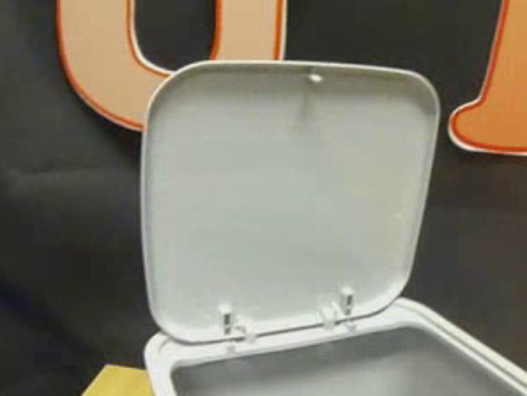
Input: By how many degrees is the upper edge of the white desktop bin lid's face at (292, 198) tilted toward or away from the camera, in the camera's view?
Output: Toward the camera by 24°.
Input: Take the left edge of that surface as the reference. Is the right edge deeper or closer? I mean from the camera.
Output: Deeper.
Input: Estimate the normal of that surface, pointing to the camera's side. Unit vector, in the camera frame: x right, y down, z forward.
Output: x=0.31, y=0.37, z=-0.87
